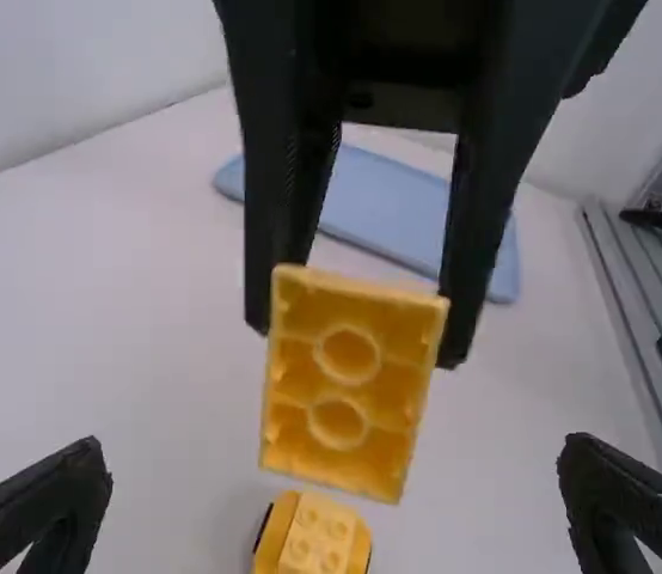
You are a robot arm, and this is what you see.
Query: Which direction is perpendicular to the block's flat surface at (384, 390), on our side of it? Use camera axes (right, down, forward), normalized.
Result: [-0.20, 0.39, -0.90]
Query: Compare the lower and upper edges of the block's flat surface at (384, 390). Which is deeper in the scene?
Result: Lower
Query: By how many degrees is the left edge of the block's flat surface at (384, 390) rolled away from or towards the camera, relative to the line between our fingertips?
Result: Away by 11 degrees
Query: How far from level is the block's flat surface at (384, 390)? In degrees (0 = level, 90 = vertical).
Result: 79 degrees
